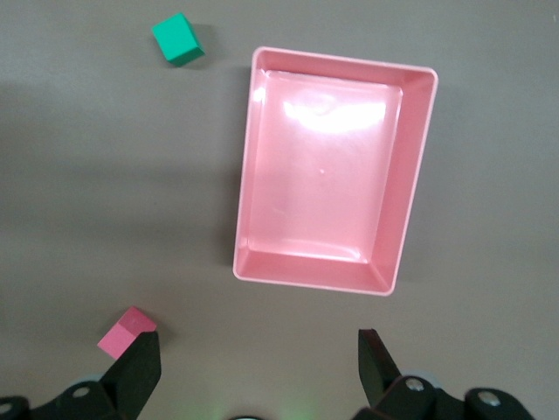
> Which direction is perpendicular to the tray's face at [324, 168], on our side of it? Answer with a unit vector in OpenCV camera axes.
x=-0.03, y=0.24, z=-0.97
